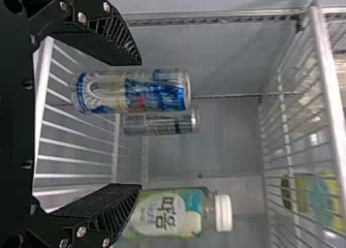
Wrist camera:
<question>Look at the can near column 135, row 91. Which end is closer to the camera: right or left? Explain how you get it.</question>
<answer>Ends: right column 190, row 89; left column 71, row 94
Axis, left to right (right, down, forward): [0.99, -0.05, -0.16]
Result: right</answer>
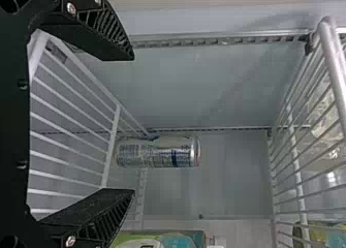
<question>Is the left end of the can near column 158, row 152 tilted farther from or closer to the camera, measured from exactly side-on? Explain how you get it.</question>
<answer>Ends: left column 114, row 153; right column 199, row 151
Axis, right to left (right, down, forward): [-0.97, 0.03, 0.24]
Result: farther</answer>
